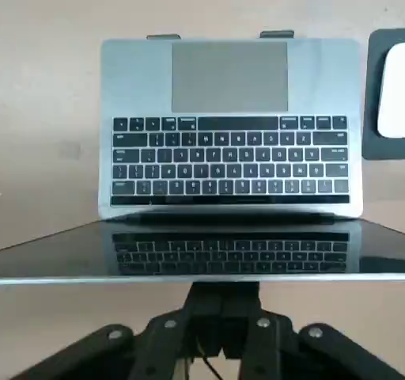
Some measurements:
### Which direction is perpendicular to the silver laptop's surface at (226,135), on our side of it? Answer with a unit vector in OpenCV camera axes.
(-0.16, -0.03, -0.99)

